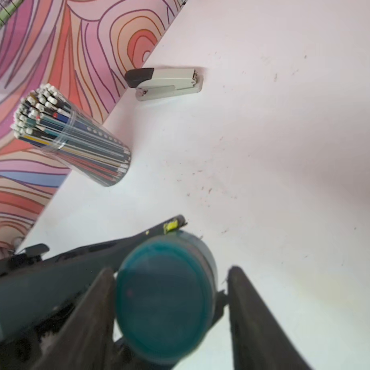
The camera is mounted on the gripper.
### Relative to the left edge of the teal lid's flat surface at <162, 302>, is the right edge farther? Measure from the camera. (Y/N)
N

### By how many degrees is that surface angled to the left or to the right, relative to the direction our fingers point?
Left by 15 degrees

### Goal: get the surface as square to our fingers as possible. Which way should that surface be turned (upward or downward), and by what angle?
Turn it down by 38 degrees

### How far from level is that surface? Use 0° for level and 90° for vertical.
26 degrees

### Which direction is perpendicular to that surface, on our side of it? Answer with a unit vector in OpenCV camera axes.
x=-0.17, y=-0.02, z=-0.98

